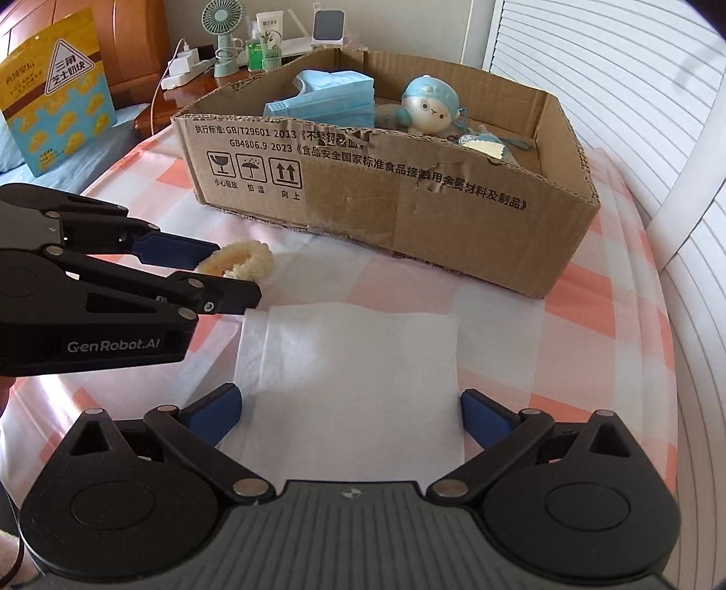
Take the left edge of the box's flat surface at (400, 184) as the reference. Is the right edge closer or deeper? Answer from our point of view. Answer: Closer
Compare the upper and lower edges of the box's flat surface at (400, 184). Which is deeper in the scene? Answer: Lower
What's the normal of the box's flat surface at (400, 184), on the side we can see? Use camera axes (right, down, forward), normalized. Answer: [-0.35, 0.73, -0.58]
